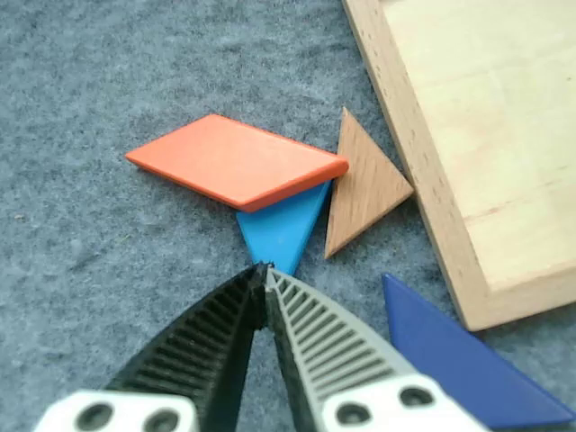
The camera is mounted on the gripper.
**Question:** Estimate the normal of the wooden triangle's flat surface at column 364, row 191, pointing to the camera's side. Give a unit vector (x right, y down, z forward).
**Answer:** [-0.19, -0.08, -0.98]

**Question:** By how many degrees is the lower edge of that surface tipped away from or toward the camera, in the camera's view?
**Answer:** 8° toward the camera.

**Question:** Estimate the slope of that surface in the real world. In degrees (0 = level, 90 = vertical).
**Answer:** 2°.

